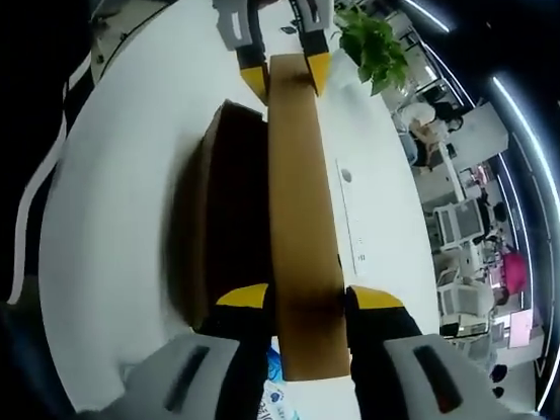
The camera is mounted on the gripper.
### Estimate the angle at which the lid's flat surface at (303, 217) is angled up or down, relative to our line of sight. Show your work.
Normal (right, down, forward): (-0.10, -0.33, -0.94)
Result: Up by 18 degrees.

